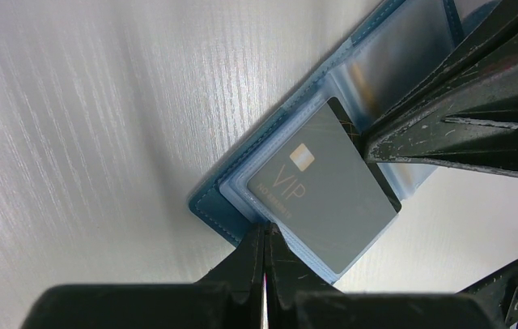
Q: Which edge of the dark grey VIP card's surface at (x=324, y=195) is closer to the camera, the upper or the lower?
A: upper
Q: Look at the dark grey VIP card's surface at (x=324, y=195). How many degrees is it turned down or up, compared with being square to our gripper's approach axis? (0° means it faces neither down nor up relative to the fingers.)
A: 28 degrees up
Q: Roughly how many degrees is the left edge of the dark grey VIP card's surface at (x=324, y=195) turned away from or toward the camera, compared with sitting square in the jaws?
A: 23 degrees toward
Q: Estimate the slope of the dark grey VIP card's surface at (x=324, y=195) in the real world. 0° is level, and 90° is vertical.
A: 5 degrees
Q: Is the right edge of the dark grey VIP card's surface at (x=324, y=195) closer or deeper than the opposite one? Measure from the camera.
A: deeper
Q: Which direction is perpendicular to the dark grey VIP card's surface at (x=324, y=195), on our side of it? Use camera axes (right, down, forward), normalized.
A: [0.37, 0.27, -0.89]
